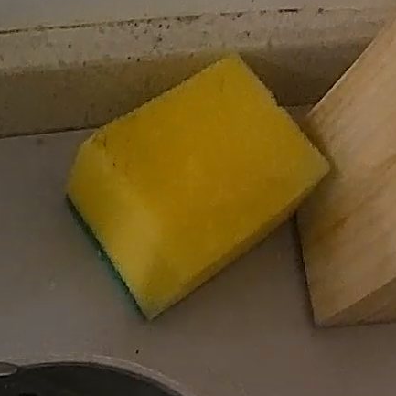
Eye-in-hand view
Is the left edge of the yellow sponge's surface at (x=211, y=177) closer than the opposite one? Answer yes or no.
Yes
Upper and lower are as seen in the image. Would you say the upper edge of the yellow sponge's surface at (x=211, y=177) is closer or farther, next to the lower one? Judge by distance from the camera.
Farther
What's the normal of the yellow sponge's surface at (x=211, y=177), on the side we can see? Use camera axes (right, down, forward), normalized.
x=0.36, y=-0.44, z=-0.82
